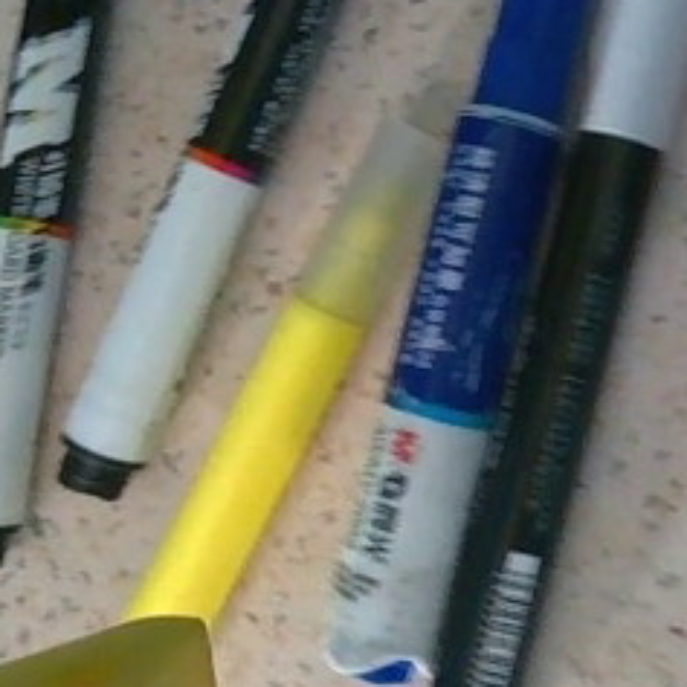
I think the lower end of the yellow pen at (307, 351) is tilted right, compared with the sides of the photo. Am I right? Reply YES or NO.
NO

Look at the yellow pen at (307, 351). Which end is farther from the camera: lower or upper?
The lower end.

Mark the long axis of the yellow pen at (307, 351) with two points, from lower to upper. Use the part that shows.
(165, 636) and (441, 84)

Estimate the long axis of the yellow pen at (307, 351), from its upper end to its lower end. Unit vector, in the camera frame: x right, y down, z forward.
[-0.44, 0.89, 0.15]

